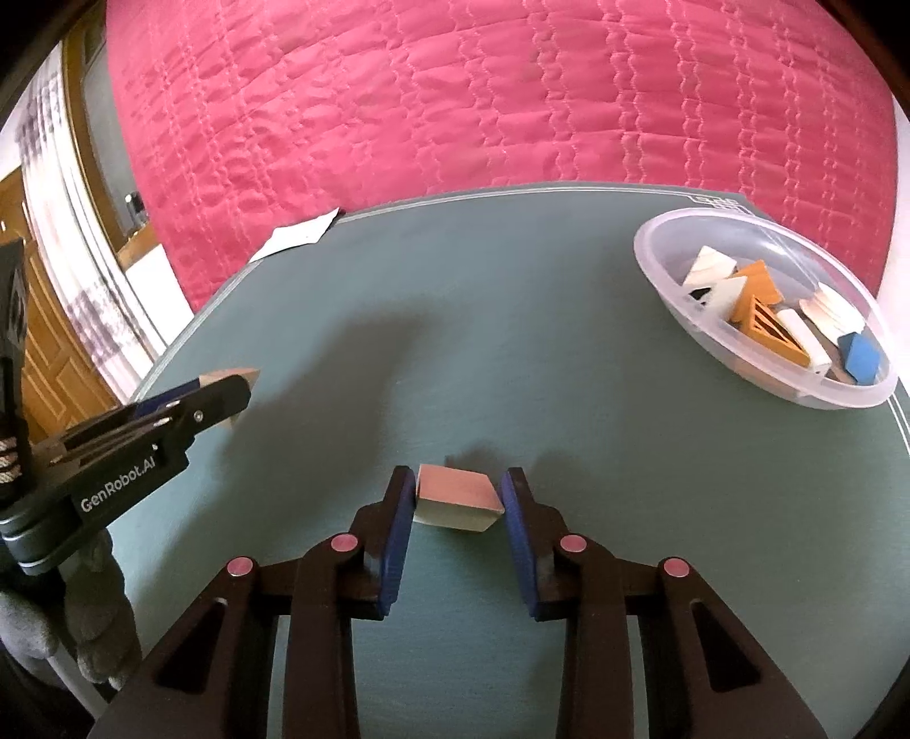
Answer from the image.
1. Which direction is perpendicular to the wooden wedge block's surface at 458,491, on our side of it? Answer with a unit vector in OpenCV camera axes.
(0.18, -0.89, -0.43)
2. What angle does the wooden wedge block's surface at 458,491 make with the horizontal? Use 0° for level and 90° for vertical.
29 degrees.
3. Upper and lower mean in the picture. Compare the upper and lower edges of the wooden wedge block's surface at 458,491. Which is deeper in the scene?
Upper.
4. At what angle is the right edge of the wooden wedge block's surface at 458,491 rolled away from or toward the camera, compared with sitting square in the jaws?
Away by 10 degrees.
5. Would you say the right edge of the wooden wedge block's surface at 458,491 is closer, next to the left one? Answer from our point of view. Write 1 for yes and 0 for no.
0
